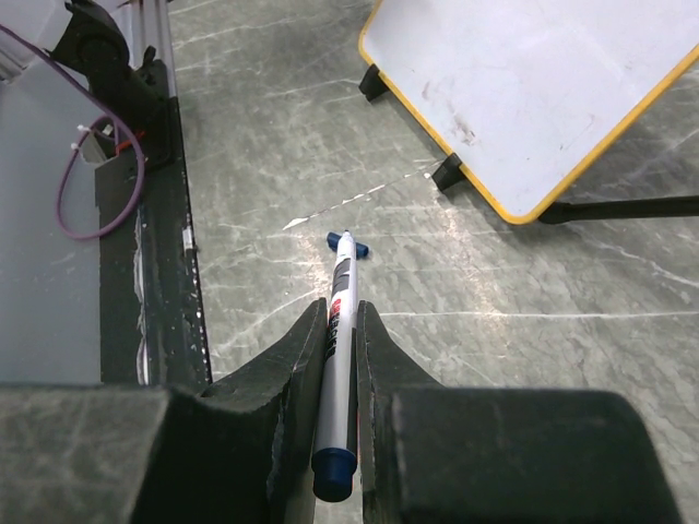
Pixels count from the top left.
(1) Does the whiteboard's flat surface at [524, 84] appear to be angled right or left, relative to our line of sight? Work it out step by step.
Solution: Normal (right, down, forward): [-0.76, 0.01, -0.65]
Result: Left.
